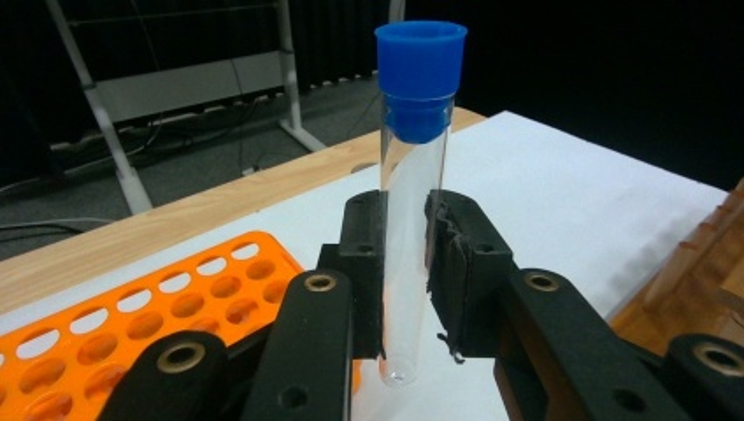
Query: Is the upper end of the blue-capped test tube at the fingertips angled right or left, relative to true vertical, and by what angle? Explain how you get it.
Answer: Ends: upper (422, 22); lower (396, 387)
Axis, lower to upper (right, down, forward): [0.00, -0.83, -0.56]
Up: [0.02, -0.80, -0.60]
Result: 1 deg left.
